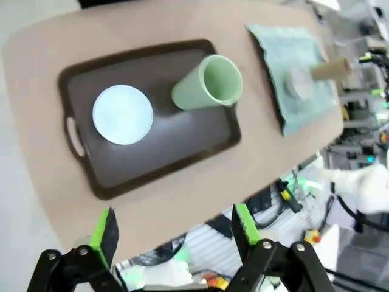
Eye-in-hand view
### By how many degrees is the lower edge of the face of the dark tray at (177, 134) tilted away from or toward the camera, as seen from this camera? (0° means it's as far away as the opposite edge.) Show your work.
Normal (right, down, forward): (0.45, 0.00, -0.89)
Result: 3 degrees toward

